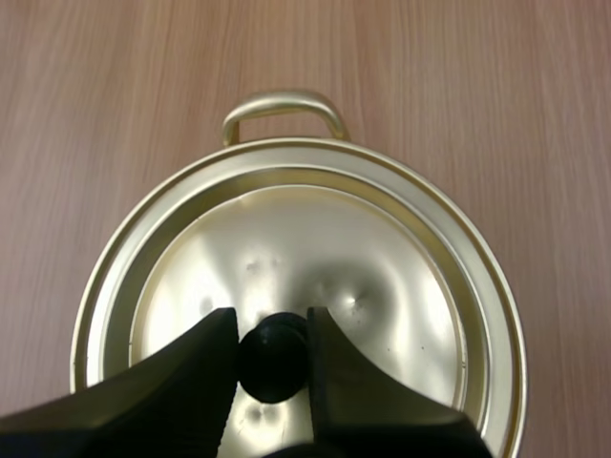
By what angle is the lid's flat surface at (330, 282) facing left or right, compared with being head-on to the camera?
left by 6 degrees
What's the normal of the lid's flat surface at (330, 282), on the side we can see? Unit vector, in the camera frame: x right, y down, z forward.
(-0.17, -0.16, -0.97)
